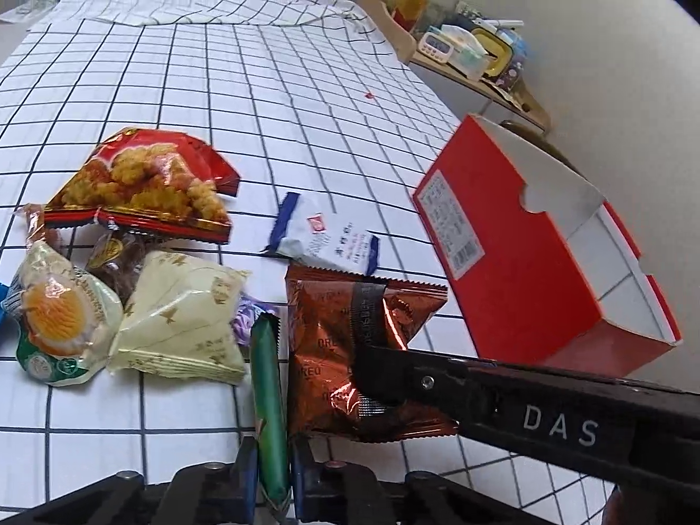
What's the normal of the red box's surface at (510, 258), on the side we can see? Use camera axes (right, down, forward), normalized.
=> [-0.87, -0.10, -0.48]
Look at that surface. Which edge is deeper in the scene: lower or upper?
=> upper
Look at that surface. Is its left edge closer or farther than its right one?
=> farther
